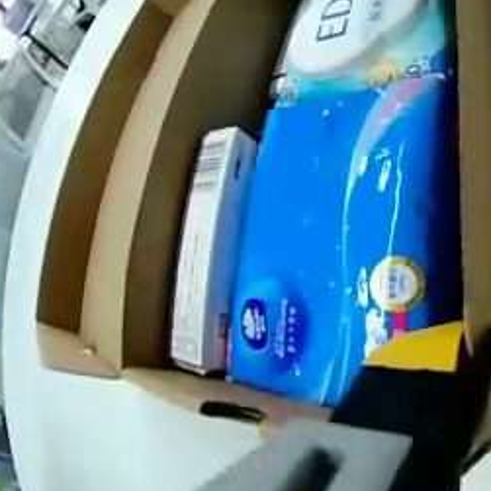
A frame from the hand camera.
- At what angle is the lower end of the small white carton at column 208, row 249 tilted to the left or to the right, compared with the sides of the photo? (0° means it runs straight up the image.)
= 9° left
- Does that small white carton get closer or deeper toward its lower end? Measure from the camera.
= Closer
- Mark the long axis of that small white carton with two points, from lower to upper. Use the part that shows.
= column 196, row 372 and column 235, row 128
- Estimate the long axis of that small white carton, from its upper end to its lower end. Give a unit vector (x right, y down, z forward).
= [-0.17, 0.96, -0.20]
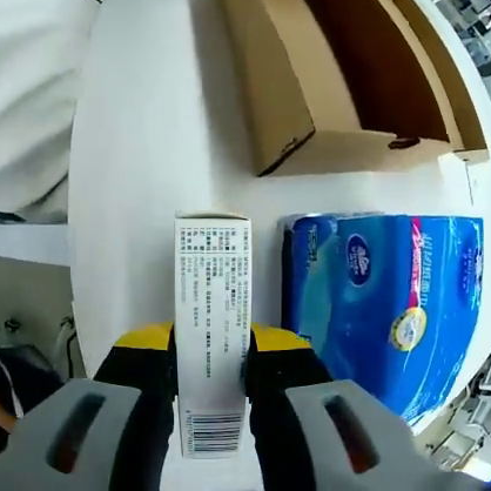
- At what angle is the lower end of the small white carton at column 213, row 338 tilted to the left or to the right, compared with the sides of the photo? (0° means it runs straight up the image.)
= 2° left
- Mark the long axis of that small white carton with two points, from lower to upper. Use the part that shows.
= column 208, row 459 and column 216, row 214
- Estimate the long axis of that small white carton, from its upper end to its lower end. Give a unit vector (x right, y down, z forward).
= [0.00, 1.00, -0.09]
